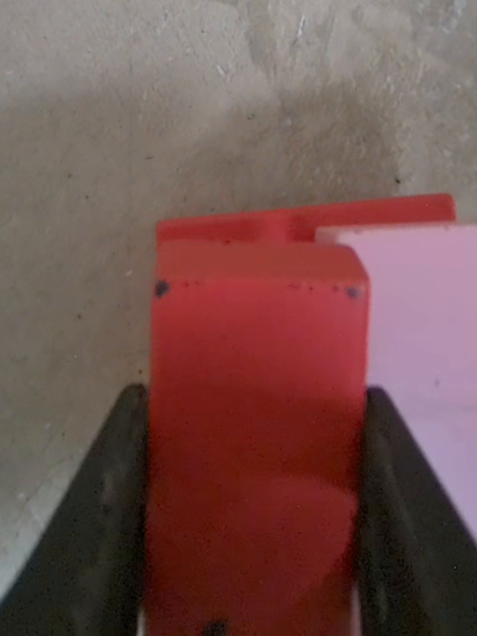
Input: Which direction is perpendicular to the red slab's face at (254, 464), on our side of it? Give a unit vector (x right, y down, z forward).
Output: [-0.01, 0.31, -0.95]
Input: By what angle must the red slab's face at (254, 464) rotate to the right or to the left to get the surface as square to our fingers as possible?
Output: 0°
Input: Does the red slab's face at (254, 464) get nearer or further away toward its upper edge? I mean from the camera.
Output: nearer
